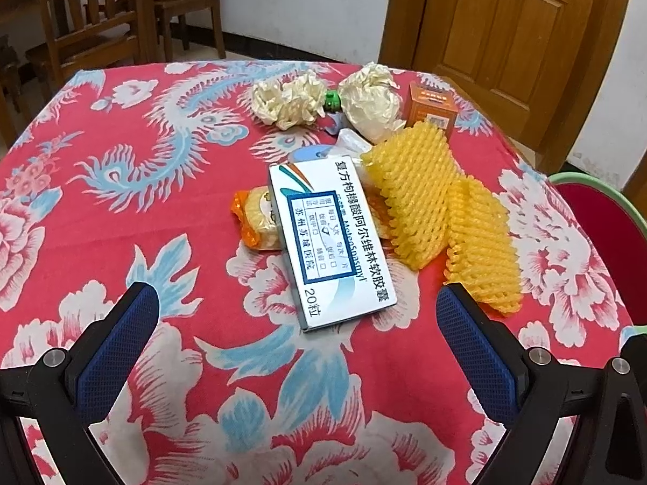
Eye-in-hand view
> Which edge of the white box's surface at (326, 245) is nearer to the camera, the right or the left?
The left edge.
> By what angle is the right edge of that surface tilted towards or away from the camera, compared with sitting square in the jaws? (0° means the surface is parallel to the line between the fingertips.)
Away from the camera by 8 degrees.
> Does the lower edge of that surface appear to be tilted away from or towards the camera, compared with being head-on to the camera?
Towards the camera.
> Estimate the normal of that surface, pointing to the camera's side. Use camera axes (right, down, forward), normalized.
(0.21, -0.29, -0.93)
